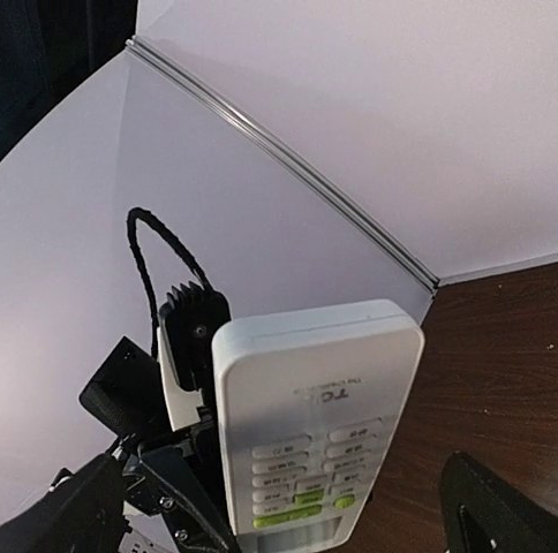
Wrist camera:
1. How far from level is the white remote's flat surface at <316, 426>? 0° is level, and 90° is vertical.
74 deg.
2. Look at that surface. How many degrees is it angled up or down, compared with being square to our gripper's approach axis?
4 deg down.
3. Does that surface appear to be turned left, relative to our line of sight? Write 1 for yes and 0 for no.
0
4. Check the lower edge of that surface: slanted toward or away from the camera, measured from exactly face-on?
Away.
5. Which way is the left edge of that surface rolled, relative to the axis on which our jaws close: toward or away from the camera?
Toward.
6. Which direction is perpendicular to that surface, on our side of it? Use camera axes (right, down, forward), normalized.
x=0.21, y=0.45, z=-0.87
